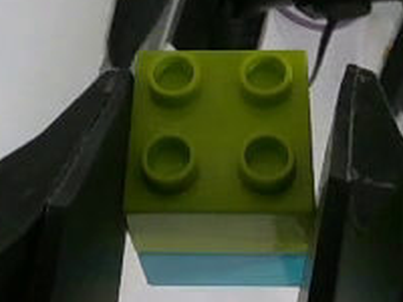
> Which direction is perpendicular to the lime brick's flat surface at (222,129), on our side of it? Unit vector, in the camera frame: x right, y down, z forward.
[-0.04, -0.34, -0.94]
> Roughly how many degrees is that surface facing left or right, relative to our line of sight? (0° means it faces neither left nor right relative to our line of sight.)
Left by 1°.
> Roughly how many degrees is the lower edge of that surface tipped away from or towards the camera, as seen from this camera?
Towards by 22°.
